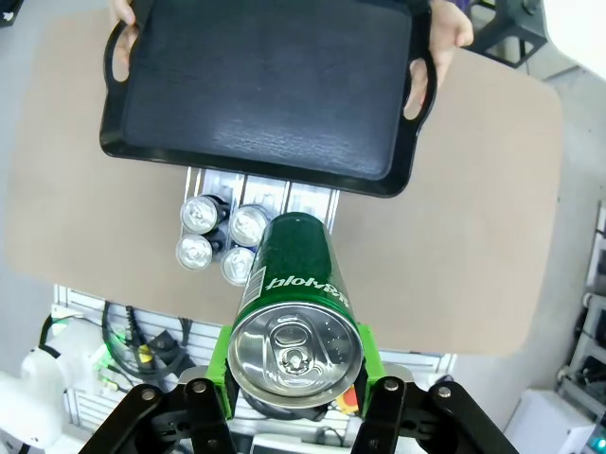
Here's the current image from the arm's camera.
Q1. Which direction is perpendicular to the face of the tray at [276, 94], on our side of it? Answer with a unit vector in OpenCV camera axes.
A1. x=0.02, y=0.17, z=-0.98

